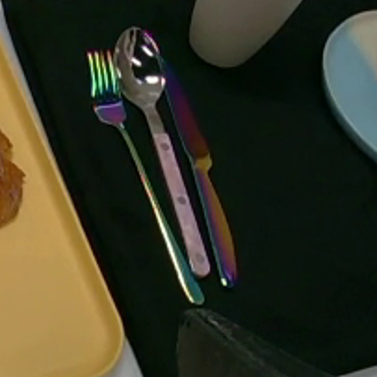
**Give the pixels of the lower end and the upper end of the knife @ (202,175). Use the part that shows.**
(236,285) and (168,65)

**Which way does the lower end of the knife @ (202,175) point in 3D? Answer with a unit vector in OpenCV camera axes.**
[0.24, 0.83, -0.51]

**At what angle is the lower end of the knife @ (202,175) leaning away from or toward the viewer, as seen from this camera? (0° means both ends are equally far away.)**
toward by 32 degrees

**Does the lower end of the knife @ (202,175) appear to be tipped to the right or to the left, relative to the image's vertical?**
right

